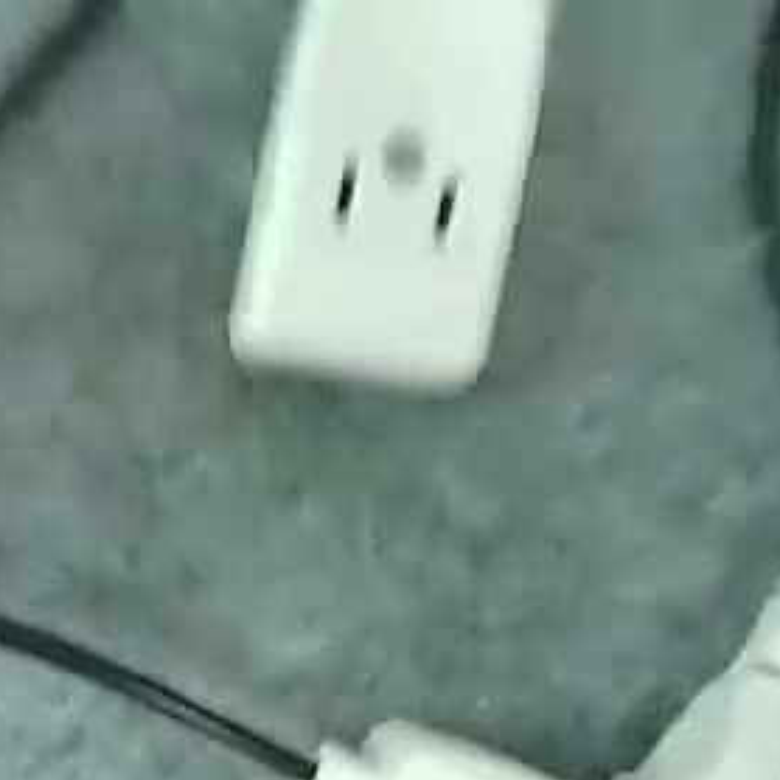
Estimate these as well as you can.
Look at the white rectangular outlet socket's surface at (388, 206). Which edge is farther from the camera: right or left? right
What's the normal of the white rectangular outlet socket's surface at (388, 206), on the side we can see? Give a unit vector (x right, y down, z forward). x=0.20, y=-0.05, z=-0.98
